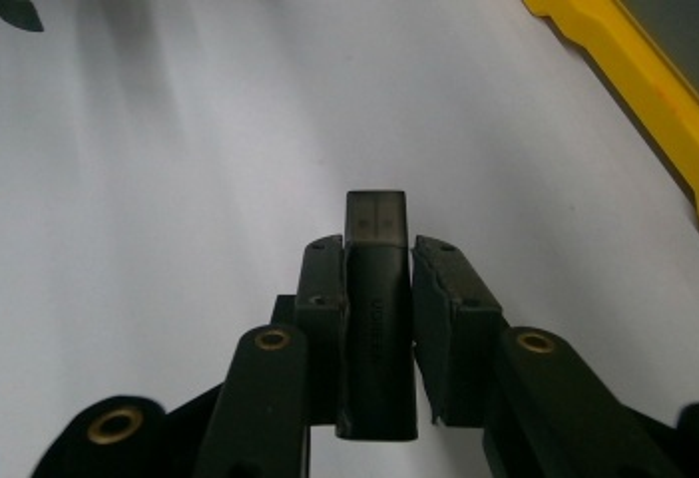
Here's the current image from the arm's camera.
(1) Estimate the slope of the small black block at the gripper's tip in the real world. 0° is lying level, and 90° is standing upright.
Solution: 4 degrees.
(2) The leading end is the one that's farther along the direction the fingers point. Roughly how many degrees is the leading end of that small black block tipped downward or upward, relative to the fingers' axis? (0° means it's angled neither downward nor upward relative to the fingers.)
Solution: Up by 55 degrees.
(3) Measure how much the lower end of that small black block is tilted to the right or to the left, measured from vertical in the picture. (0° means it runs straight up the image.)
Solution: Right by 1 degree.
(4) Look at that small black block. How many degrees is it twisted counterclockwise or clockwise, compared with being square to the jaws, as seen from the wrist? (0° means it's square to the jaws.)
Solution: 0 degrees.
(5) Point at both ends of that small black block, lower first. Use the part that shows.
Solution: x=380, y=440 and x=375, y=192
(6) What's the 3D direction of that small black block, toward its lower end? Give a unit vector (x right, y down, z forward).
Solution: x=0.00, y=0.96, z=-0.29
